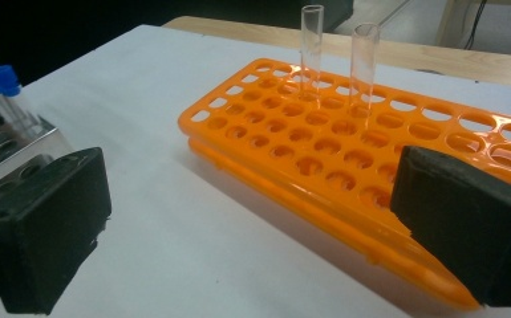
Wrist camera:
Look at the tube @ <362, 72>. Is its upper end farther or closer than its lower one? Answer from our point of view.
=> Closer.
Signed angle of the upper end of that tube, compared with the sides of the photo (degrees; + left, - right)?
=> -6
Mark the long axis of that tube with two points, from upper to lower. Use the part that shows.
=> <367, 23> and <358, 117>
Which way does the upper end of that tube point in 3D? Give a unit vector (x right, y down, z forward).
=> (-0.21, -0.53, -0.82)
